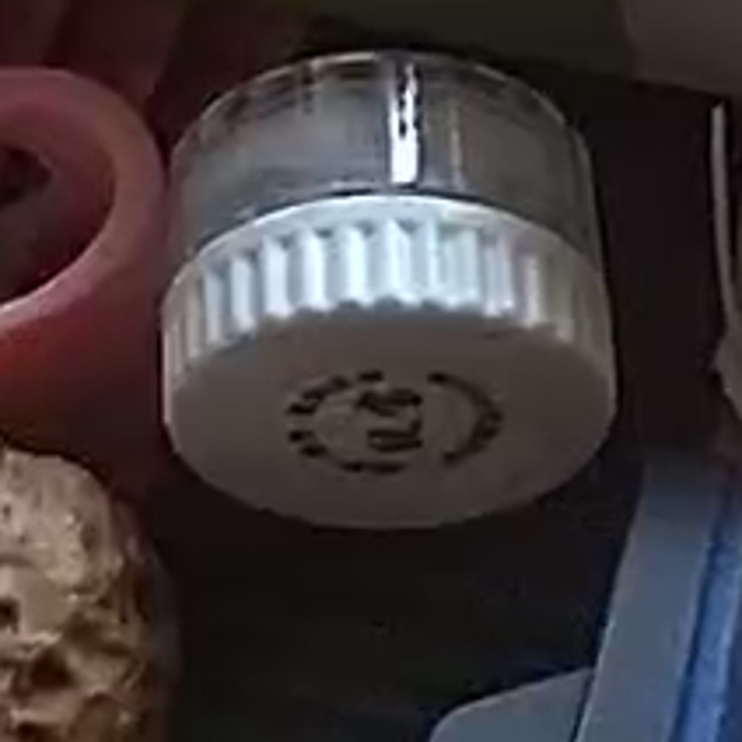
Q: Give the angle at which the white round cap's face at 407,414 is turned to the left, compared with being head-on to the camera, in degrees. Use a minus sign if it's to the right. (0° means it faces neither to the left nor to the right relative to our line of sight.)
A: -6
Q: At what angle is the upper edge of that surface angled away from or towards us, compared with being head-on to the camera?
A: 53° towards
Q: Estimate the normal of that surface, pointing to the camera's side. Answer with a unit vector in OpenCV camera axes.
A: x=0.05, y=0.78, z=-0.62
